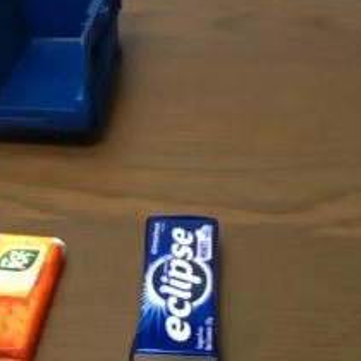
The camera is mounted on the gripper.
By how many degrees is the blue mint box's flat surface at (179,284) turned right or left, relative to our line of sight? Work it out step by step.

Normal (right, down, forward): (0.01, -0.73, -0.68)
Result: 1 deg right

